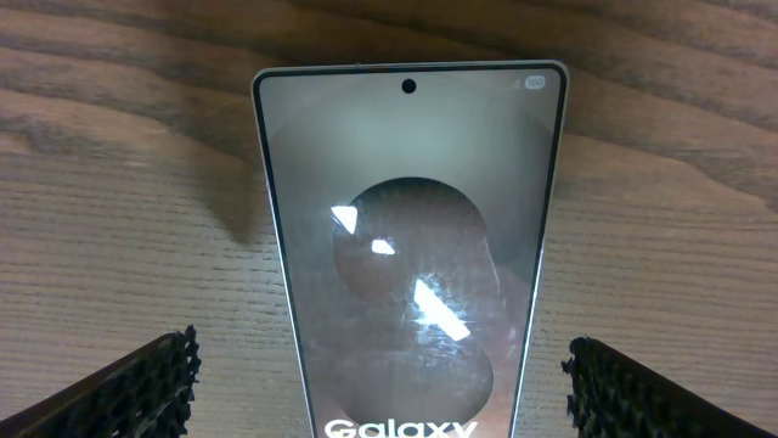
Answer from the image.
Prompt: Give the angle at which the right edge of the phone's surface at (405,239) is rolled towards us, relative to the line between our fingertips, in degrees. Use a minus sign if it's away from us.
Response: -2

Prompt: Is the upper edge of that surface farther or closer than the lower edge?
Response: closer

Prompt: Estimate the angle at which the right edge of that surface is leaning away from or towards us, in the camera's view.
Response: 4° away

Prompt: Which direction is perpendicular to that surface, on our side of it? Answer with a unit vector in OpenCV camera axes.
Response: (0.02, 0.42, -0.91)

